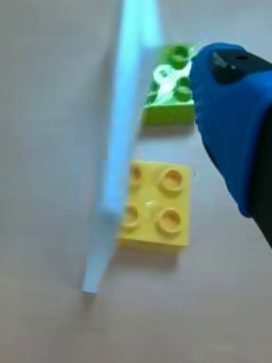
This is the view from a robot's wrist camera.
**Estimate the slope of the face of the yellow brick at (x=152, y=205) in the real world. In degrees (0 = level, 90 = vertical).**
9°

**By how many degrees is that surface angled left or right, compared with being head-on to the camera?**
12° right

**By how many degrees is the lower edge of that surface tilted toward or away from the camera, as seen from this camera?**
7° toward

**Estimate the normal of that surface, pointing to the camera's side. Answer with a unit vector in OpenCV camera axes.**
(0.17, -0.16, -0.97)

